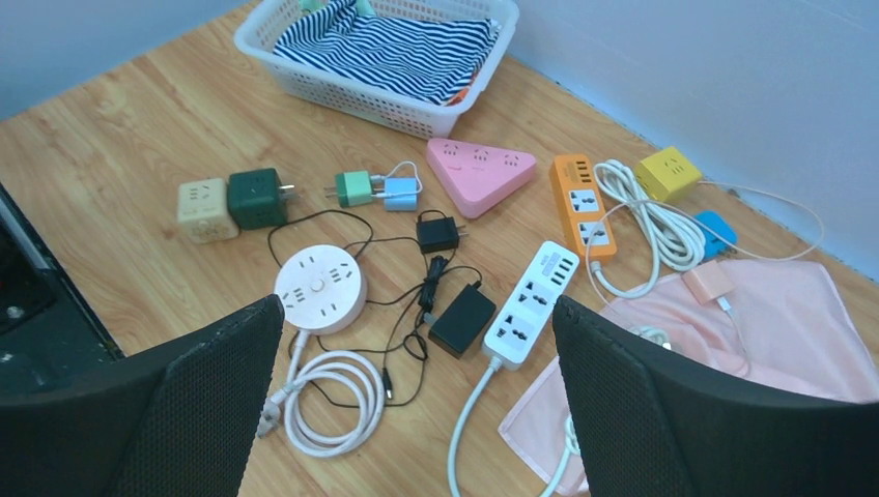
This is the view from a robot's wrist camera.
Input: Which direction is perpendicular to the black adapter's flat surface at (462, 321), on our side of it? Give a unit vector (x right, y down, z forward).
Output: [0.09, -0.47, -0.88]
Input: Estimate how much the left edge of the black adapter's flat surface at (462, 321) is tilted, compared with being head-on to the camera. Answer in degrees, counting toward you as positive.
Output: 8
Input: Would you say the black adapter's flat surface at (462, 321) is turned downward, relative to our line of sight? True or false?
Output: false
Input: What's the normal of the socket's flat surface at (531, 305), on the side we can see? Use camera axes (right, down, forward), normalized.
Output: [0.03, -0.49, -0.87]
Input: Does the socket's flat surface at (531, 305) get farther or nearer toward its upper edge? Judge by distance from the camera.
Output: farther
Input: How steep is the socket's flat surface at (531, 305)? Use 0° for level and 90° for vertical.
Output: 0°
